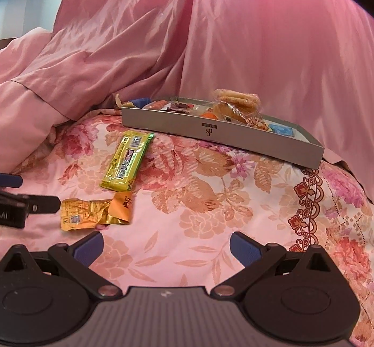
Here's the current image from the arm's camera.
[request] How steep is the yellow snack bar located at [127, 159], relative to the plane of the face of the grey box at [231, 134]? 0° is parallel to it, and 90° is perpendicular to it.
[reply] 58°
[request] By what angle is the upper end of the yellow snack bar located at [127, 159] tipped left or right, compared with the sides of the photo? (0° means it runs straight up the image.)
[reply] 22° right
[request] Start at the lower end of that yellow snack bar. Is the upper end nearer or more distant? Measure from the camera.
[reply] more distant
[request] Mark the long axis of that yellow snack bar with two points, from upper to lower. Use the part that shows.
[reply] [141, 127] and [114, 192]
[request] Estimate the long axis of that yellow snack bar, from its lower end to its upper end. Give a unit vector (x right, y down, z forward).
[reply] x=0.25, y=-0.88, z=0.40
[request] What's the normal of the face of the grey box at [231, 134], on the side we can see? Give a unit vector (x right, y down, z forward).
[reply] x=-0.36, y=0.51, z=-0.78
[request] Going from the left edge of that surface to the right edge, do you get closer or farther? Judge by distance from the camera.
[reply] closer
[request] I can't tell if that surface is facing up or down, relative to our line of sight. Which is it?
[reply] down
